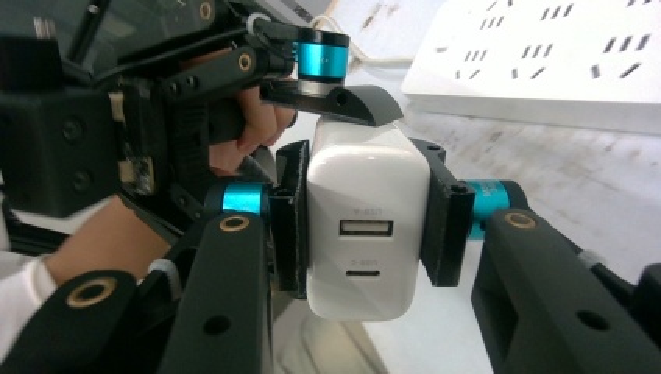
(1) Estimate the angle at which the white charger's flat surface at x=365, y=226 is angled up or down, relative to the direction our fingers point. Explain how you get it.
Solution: Normal (right, down, forward): [0.03, 0.48, -0.88]
Fingers: [-0.01, -0.31, 0.95]
Result: Down by 10 deg.
